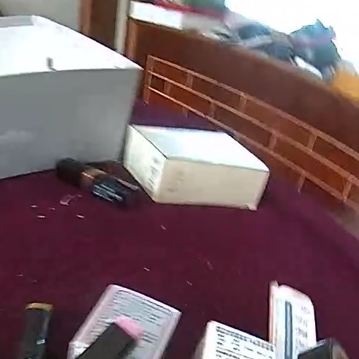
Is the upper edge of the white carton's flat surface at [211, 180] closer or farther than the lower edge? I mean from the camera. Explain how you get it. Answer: Normal (right, down, forward): x=0.41, y=0.36, z=-0.84
Result: closer
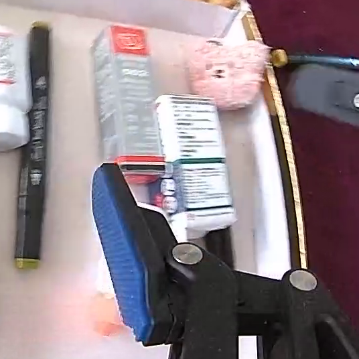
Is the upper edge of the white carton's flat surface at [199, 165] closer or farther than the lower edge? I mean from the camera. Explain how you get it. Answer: Normal (right, down, forward): x=0.49, y=-0.26, z=-0.83
Result: farther
